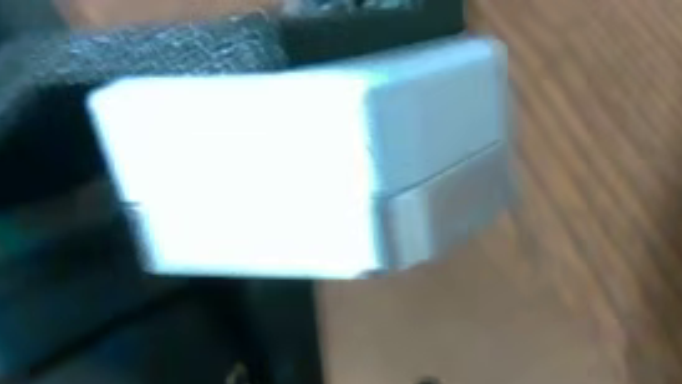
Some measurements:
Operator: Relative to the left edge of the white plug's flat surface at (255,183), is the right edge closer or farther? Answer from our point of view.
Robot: Closer
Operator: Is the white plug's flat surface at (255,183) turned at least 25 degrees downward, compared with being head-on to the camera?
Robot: No
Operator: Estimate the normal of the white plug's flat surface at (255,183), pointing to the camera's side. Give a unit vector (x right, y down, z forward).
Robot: [-0.50, 0.22, -0.84]
